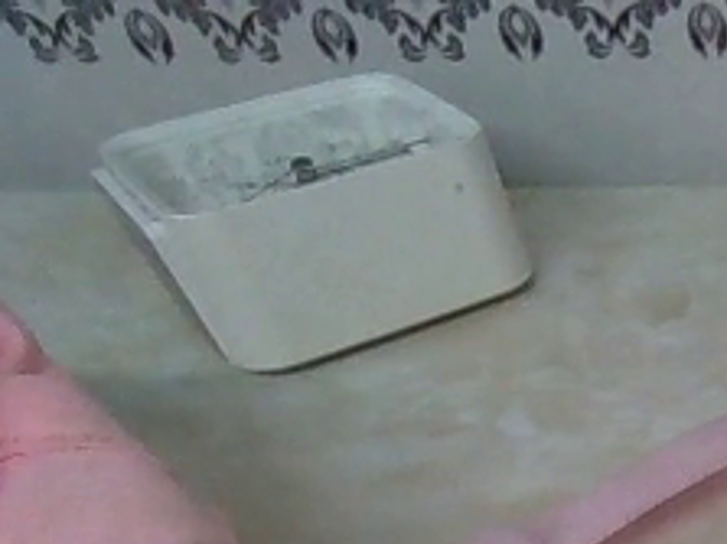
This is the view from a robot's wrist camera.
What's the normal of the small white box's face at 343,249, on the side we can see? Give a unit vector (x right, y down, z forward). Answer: x=0.13, y=0.04, z=-0.99
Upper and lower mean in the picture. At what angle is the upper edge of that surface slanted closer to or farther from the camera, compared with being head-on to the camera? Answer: Closer to the camera by 1 deg.
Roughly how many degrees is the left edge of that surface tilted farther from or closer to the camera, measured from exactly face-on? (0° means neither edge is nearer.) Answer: Closer to the camera by 7 deg.
